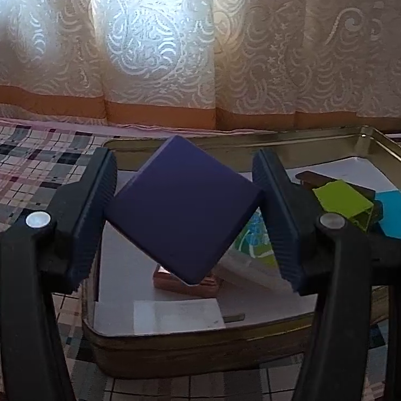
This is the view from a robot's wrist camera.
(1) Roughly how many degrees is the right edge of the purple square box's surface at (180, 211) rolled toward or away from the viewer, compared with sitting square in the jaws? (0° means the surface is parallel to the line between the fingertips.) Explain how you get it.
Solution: Normal (right, down, forward): x=0.10, y=-0.18, z=-0.98
Line between the fingertips: x=1.00, y=-0.01, z=0.06
Result: 3 deg away from the viewer.
